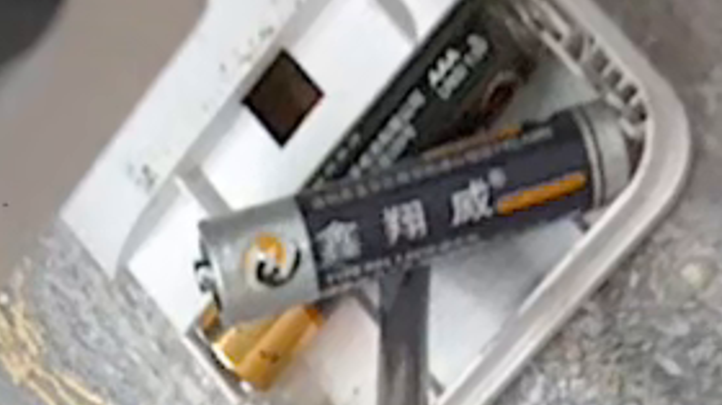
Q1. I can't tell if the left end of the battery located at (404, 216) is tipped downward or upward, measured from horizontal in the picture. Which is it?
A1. Down.

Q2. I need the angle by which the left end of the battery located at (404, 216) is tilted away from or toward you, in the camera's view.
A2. 20 degrees away.

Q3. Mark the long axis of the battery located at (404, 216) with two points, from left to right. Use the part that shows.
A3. (206, 283) and (607, 148)

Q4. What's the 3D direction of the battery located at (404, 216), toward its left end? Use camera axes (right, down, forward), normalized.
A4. (-0.89, 0.28, 0.35)

